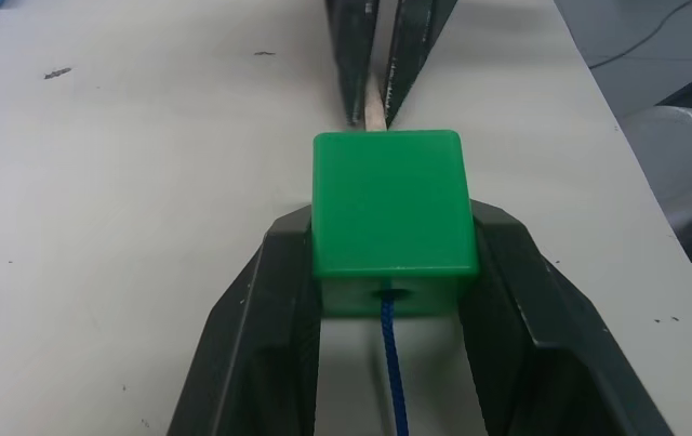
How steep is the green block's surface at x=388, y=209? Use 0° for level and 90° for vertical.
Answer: 10°
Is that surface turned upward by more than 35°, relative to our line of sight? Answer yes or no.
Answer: No
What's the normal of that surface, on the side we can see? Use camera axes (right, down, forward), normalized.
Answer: (-0.07, -0.29, -0.95)
